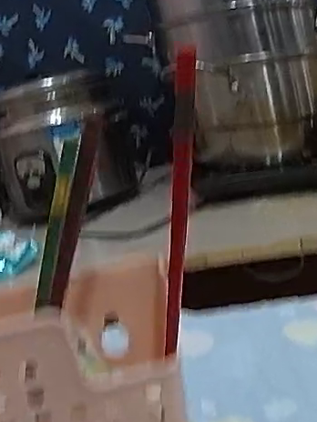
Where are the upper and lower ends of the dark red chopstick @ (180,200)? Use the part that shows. (188,45) and (169,357)
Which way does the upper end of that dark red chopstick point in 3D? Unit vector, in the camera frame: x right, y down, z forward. (0.05, -0.96, -0.26)
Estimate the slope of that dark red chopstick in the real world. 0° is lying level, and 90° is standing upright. 76°
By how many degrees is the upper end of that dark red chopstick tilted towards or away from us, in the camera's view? Towards us by 15°
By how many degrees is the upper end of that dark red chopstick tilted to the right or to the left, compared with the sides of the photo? To the right by 3°
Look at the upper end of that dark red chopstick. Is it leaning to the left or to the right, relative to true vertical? To the right
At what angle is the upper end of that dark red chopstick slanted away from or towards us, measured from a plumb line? Towards us by 1°
